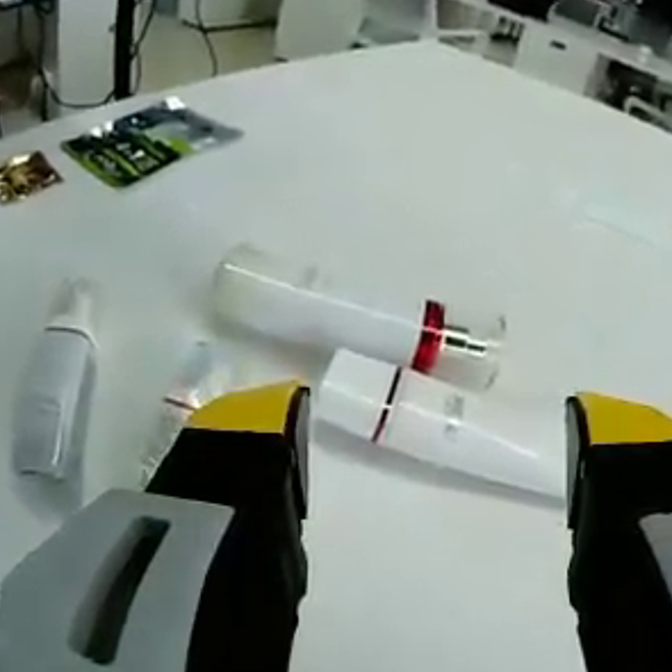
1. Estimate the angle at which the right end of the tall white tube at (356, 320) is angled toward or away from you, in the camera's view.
Toward by 3 degrees
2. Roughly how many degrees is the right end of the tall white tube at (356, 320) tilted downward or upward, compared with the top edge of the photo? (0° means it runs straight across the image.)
Down by 15 degrees
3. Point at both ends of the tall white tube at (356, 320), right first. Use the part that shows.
(500, 353) and (215, 278)
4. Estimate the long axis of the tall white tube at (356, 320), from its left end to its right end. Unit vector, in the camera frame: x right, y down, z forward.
x=0.96, y=0.25, z=-0.08
